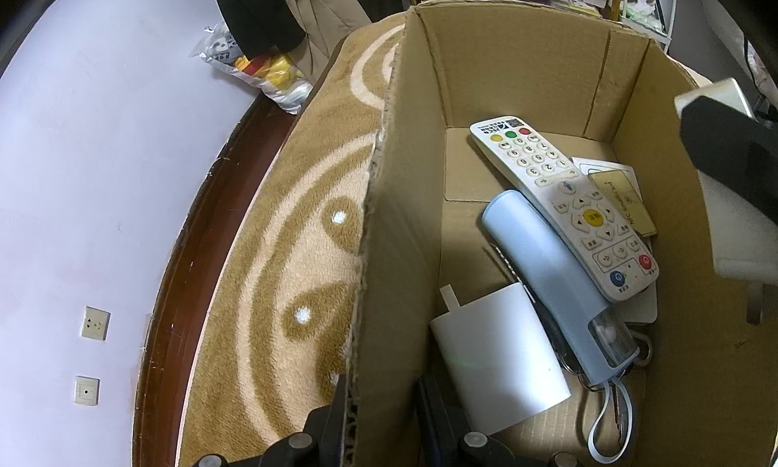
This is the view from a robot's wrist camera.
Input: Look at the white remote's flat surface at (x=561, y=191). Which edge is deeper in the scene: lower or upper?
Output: Upper.
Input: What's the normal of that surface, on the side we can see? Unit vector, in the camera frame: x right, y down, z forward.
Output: x=-0.32, y=-0.53, z=-0.79
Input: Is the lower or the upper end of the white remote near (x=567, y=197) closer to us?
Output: Lower.
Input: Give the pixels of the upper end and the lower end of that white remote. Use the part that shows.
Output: (x=479, y=115) and (x=639, y=293)
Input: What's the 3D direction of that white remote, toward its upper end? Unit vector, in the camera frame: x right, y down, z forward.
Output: x=-0.36, y=-0.70, z=0.62
